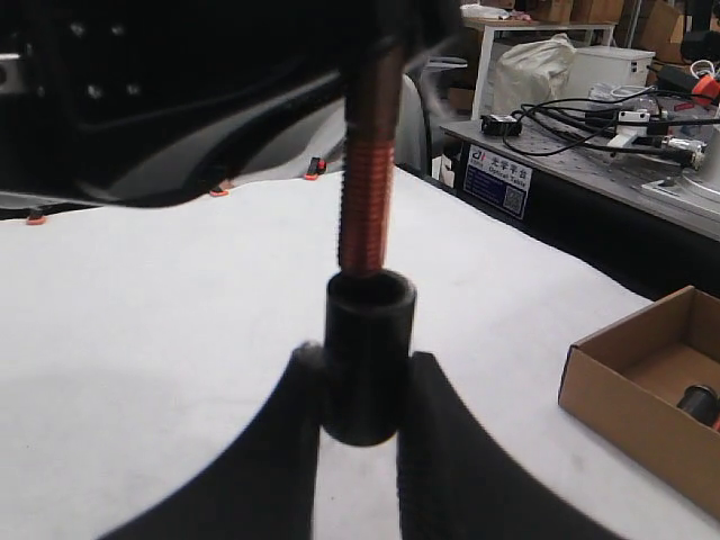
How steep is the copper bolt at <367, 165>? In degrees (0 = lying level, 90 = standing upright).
87 degrees
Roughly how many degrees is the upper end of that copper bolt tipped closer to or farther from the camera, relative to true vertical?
farther from the camera by 1 degree
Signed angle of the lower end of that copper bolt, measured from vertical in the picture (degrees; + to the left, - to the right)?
4
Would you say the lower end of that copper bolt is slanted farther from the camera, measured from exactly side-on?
yes
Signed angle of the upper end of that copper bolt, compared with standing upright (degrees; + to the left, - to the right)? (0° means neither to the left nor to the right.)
-2
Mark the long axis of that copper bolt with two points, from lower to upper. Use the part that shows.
<359, 276> and <376, 45>
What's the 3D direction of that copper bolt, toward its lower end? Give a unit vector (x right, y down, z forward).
(-0.07, 0.88, 0.47)
